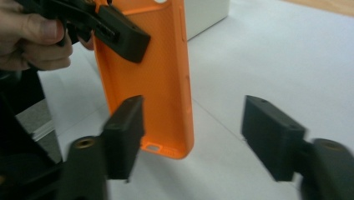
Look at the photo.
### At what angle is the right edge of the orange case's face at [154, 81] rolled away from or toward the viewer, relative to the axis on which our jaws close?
Toward by 26 degrees

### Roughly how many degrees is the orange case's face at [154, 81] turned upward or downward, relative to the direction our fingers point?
Down by 8 degrees

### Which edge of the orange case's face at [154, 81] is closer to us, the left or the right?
Right

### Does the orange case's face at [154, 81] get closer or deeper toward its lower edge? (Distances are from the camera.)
Deeper

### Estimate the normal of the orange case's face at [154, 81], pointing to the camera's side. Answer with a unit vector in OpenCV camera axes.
x=-0.43, y=0.39, z=-0.81

